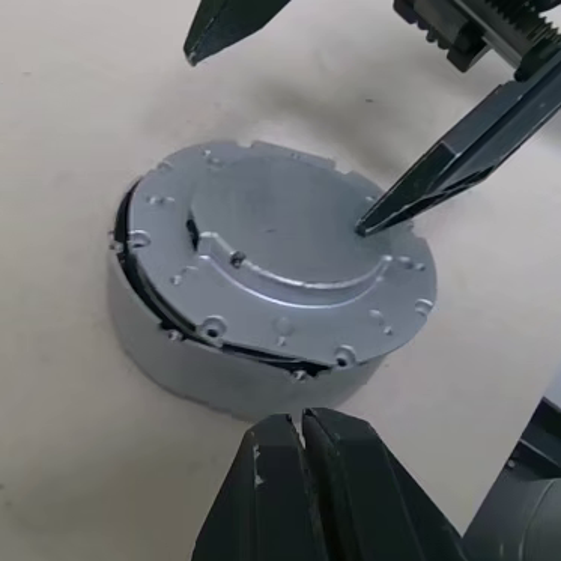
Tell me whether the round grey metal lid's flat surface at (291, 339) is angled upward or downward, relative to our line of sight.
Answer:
Upward
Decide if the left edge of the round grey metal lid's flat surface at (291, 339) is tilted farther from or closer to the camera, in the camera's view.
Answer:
Closer to the camera
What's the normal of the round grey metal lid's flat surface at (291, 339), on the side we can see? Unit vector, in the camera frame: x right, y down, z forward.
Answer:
x=0.28, y=-0.58, z=-0.76
